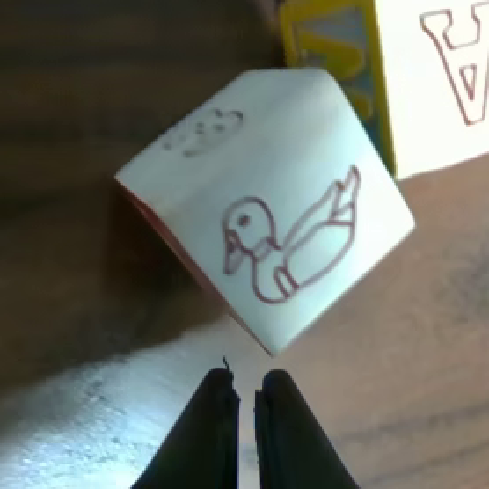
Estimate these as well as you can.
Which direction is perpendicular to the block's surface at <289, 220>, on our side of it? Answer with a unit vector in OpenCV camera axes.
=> [0.32, 0.20, -0.93]
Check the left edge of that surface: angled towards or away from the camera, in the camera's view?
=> towards the camera
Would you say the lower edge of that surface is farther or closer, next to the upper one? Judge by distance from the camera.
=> farther
